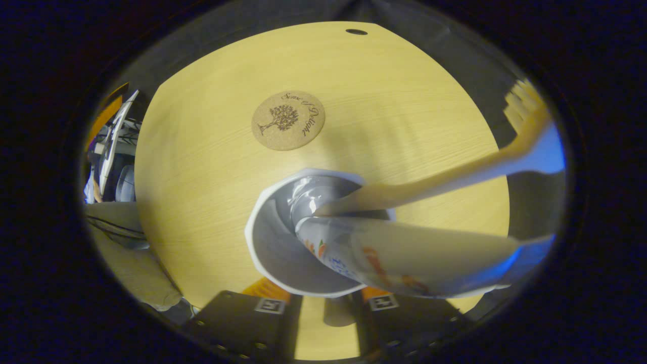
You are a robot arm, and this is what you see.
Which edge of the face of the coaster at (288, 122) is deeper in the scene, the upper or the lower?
the upper edge
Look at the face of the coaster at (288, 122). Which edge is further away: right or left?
the left edge
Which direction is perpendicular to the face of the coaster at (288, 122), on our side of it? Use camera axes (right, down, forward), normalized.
[-0.08, -0.13, -0.99]
